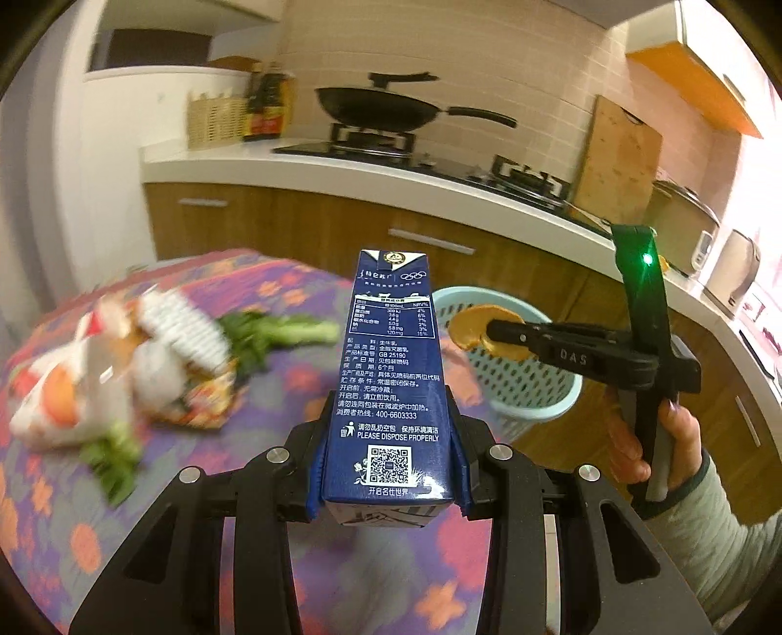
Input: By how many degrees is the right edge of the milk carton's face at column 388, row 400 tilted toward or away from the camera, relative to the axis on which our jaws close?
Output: 1° away from the camera
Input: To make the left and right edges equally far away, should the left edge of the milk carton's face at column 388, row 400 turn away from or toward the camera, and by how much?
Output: turn it 2° away from the camera
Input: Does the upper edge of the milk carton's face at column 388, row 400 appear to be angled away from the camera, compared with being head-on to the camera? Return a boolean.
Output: true
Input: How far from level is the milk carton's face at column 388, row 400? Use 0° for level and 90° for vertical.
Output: 9°
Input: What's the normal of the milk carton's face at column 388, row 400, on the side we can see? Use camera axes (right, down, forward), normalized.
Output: [0.04, -0.72, -0.69]
